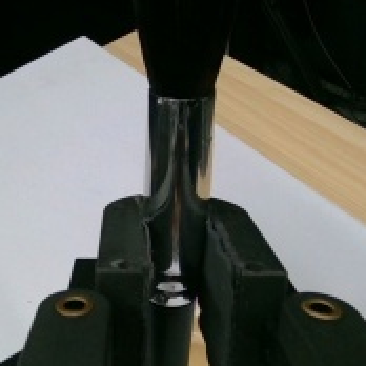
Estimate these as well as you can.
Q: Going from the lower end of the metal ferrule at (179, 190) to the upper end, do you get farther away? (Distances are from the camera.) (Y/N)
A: N
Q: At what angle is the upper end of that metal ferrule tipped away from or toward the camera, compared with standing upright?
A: Away by 29 degrees
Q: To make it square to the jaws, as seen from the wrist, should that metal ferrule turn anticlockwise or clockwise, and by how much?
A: 0 degrees
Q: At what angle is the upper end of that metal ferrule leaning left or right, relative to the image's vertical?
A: Right by 3 degrees
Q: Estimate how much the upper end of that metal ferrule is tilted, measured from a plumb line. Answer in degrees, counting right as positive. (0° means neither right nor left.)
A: 11
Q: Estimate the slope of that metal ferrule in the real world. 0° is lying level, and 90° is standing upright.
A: 60 degrees
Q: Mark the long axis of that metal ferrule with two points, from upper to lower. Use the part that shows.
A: (183, 94) and (174, 285)
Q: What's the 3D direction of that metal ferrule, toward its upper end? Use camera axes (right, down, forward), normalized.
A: [0.05, -0.95, -0.31]
